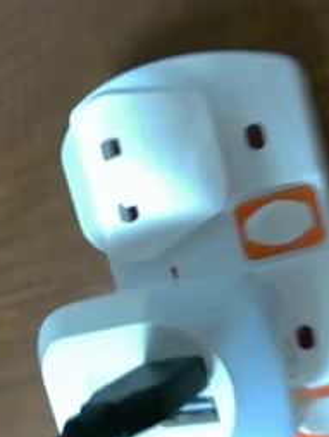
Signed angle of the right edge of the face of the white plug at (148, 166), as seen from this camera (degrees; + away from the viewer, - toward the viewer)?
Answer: -30
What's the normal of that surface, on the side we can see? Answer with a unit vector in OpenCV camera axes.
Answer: x=-0.48, y=0.11, z=-0.87
